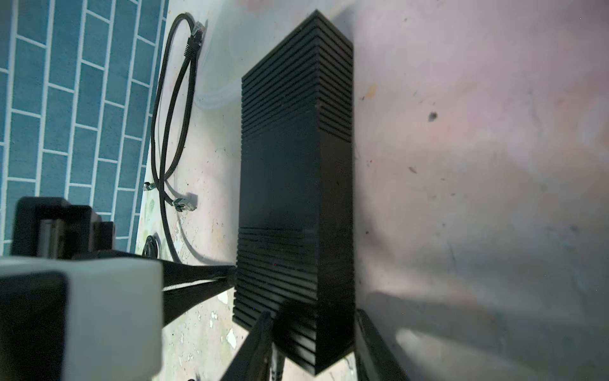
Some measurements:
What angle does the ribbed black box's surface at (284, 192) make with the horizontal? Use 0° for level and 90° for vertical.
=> 2 degrees
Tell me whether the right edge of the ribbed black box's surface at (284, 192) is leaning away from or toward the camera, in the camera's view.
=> toward
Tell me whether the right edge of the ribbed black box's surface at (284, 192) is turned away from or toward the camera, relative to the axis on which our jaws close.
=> toward
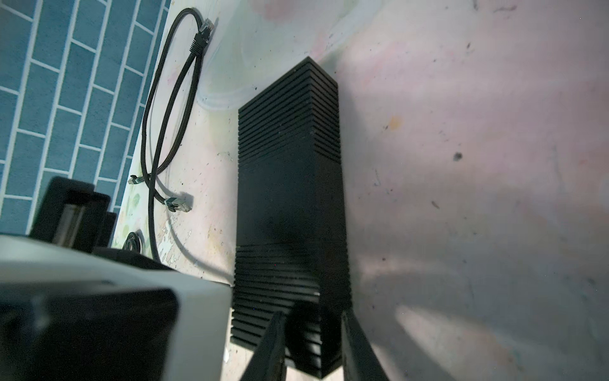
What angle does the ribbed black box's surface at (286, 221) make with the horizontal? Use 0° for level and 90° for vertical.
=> 3 degrees
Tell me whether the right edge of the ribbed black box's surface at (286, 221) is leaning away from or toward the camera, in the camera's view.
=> toward
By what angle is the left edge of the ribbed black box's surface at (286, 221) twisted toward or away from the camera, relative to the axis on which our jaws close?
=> away by 37 degrees
